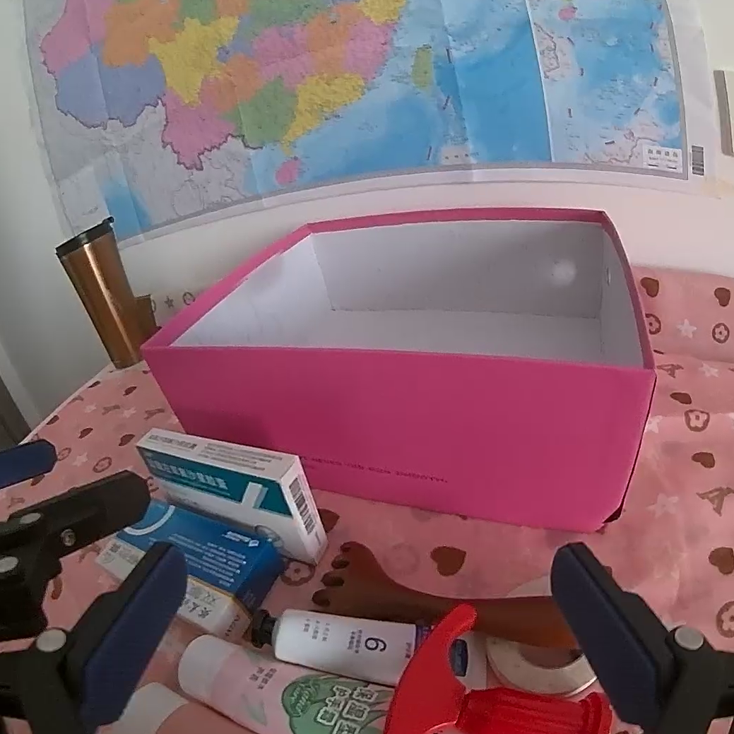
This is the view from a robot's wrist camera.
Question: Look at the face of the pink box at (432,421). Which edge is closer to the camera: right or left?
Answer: right

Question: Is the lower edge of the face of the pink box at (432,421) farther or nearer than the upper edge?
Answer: farther

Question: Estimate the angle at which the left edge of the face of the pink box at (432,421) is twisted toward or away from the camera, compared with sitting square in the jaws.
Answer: 22° away

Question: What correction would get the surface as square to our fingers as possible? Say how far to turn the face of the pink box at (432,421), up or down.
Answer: turn it 30° up

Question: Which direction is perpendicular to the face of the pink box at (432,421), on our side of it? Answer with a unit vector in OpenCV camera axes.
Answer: x=-0.38, y=0.56, z=-0.74

